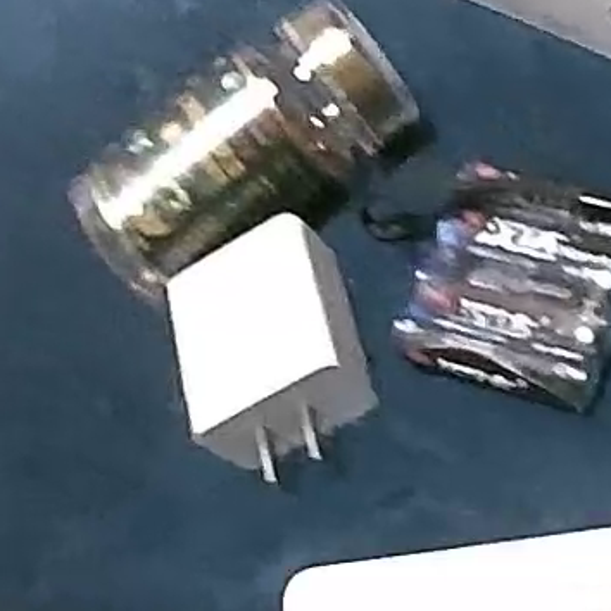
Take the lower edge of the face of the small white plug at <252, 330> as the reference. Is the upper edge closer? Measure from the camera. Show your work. Normal (right, down, forward): x=-0.48, y=-0.43, z=-0.76
Result: Nope.
